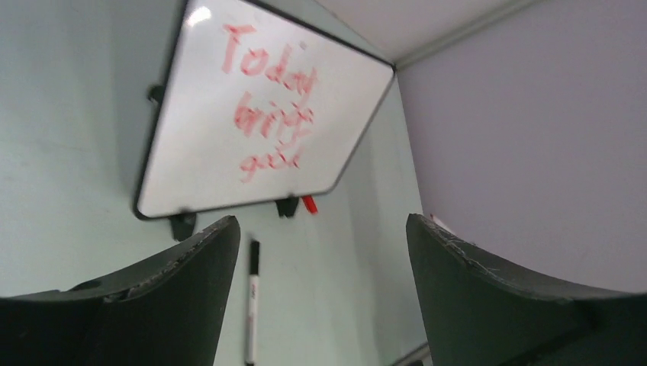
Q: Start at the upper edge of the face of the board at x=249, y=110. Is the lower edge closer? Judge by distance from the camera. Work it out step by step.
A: Normal (right, down, forward): x=0.66, y=0.59, z=-0.47
Result: no
